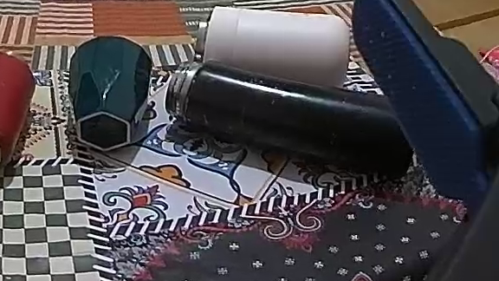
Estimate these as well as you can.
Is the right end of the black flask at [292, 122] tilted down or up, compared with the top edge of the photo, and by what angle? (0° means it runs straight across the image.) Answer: down by 14 degrees
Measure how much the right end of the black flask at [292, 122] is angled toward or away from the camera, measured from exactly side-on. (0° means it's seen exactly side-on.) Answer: toward by 7 degrees
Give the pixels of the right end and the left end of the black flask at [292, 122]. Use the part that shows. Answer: [416, 148] and [169, 86]
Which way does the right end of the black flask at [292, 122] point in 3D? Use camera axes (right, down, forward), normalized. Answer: x=0.93, y=0.31, z=-0.18
